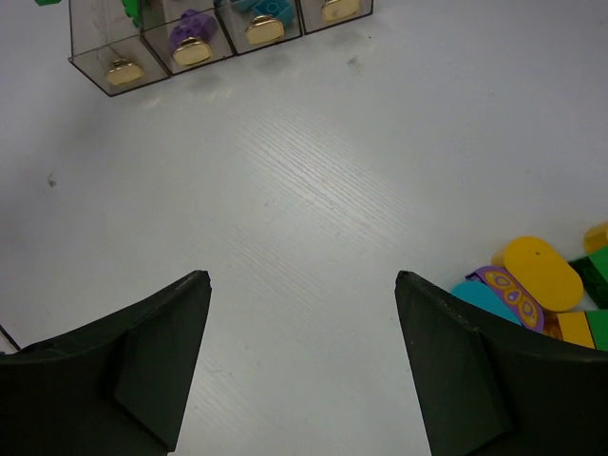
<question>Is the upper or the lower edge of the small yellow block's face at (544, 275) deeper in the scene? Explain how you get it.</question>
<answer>Normal (right, down, forward): x=-0.14, y=-0.27, z=-0.95
Result: upper</answer>
